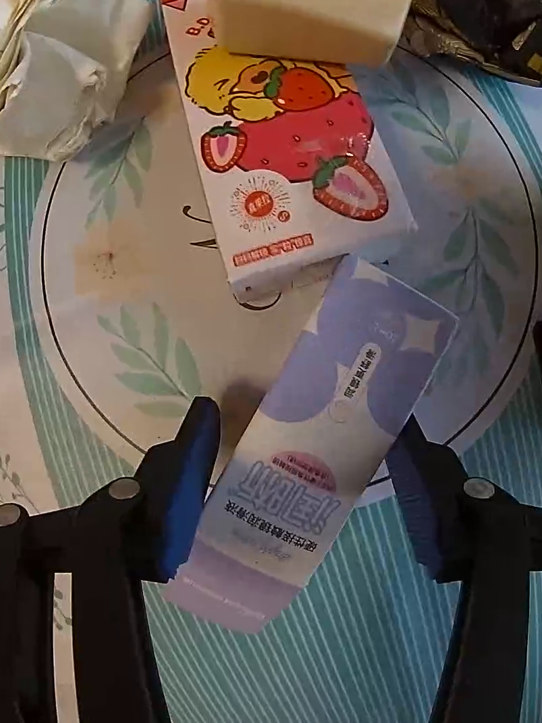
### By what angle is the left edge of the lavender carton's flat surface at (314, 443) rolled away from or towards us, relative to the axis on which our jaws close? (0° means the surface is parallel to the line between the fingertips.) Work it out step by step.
Normal (right, down, forward): (0.02, -0.05, -1.00)
Line between the fingertips: (1.00, 0.01, -0.05)
Result: 4° towards us

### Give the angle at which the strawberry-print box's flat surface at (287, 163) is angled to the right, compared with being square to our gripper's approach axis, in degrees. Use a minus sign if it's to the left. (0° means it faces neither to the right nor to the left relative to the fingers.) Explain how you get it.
Normal (right, down, forward): (-0.02, -0.01, -1.00)
Fingers: (0.05, -0.38, 0.92)
Result: 2

